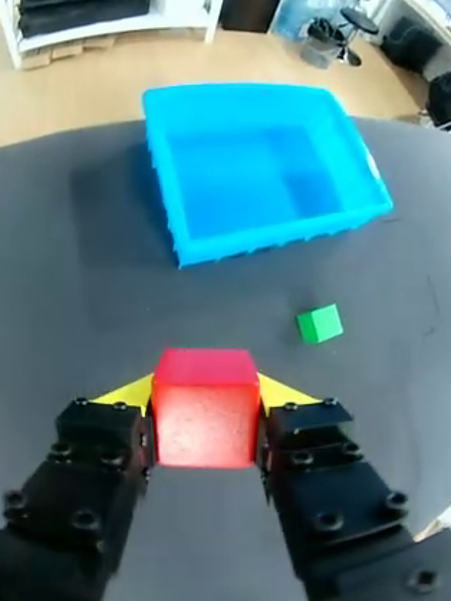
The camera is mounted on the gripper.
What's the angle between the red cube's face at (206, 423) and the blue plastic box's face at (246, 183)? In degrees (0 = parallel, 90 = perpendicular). 18°
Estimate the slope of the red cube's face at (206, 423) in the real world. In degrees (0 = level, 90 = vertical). 19°
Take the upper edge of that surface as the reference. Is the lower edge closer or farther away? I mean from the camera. farther away
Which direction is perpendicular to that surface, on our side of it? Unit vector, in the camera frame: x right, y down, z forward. (0.04, 0.09, -1.00)
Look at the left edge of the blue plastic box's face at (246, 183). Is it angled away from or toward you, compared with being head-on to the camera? toward
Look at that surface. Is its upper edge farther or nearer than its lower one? farther
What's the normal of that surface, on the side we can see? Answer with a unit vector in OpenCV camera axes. (0.26, -0.14, -0.96)
